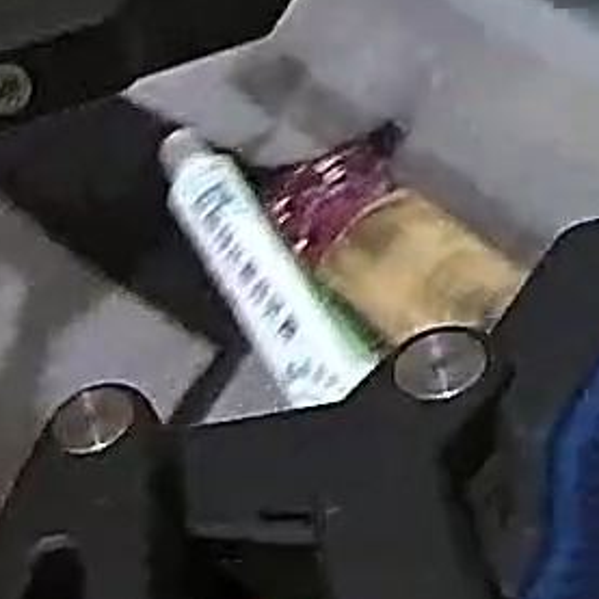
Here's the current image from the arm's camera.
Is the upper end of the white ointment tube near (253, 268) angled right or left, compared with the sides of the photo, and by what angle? Left by 33°
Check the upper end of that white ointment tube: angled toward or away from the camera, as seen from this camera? Away
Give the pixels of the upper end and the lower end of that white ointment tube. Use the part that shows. (172, 132) and (342, 398)
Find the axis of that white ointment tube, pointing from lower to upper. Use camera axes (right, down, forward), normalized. (-0.46, -0.65, 0.60)
